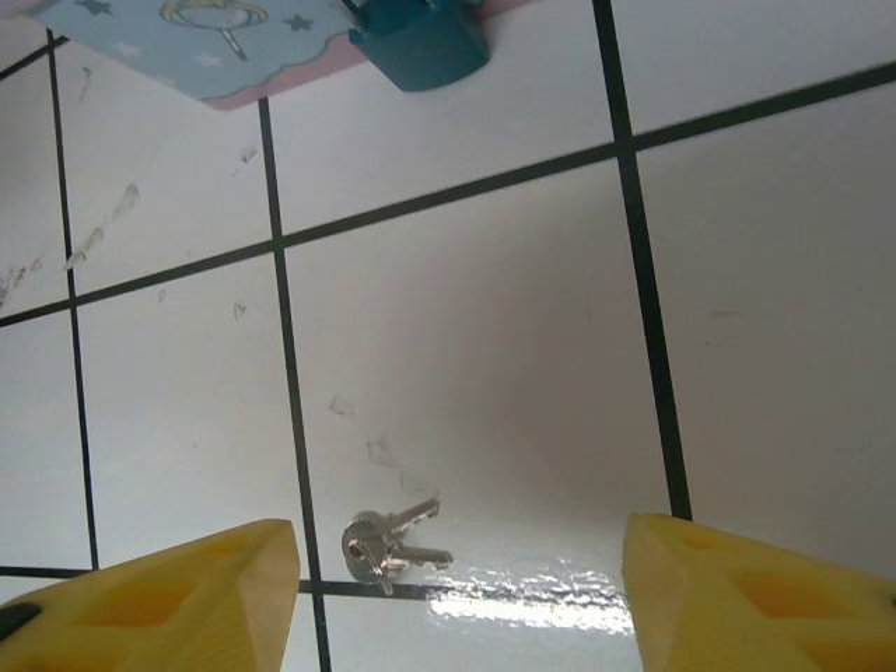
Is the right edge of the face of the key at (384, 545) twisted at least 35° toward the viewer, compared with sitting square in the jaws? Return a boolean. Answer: False
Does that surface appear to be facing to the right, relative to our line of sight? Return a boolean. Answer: False
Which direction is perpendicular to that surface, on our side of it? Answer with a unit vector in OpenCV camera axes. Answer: [-0.42, -0.03, -0.91]
